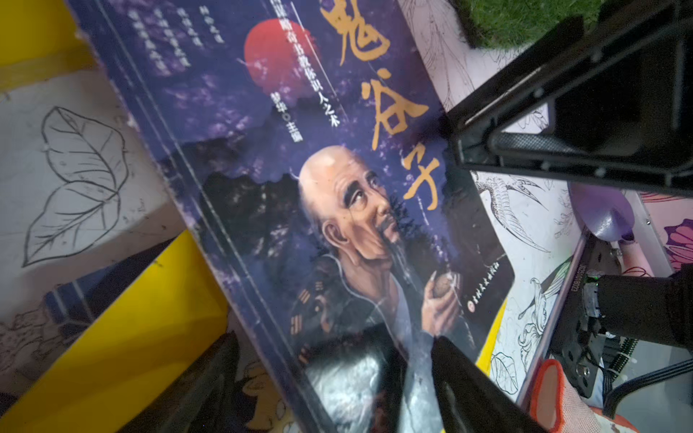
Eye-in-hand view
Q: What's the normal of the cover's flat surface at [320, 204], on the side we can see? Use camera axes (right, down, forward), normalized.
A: [0.52, -0.20, -0.83]
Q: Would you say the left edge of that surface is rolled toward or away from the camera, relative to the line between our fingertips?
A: Toward the camera.
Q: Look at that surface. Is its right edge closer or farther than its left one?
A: Farther.
